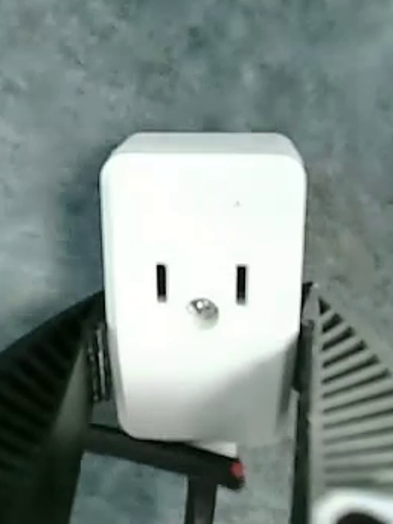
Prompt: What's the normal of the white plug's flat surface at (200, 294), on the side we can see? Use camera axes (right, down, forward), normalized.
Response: x=-0.08, y=0.41, z=-0.91

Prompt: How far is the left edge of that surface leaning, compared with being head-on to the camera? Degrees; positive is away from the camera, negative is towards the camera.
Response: 5

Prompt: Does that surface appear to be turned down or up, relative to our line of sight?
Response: down

